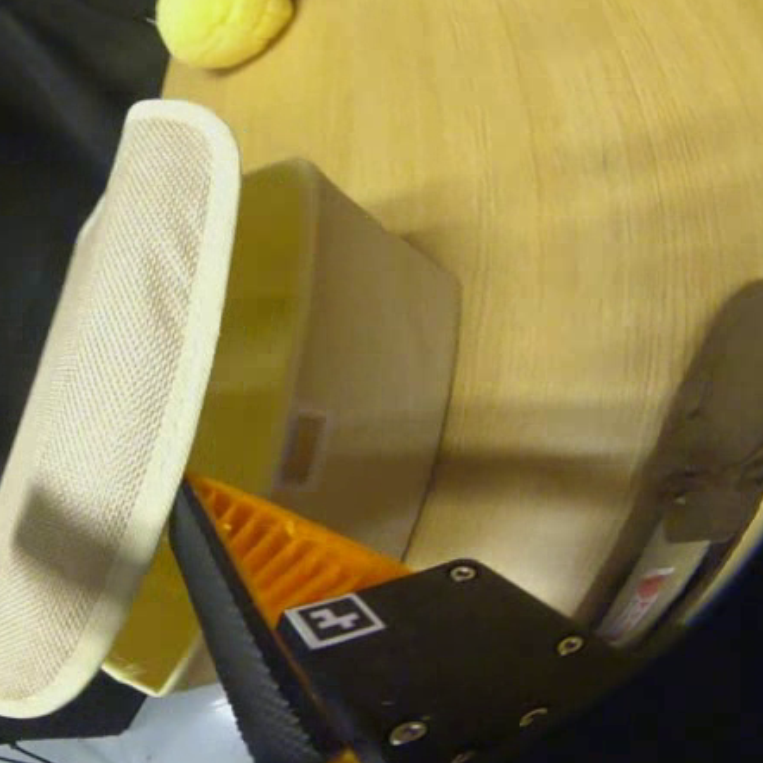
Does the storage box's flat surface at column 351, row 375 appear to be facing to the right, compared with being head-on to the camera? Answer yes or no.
yes
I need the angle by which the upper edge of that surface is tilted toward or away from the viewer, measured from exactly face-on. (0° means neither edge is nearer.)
toward the viewer by 5 degrees
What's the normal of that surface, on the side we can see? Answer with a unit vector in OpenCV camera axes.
x=0.89, y=0.05, z=-0.45
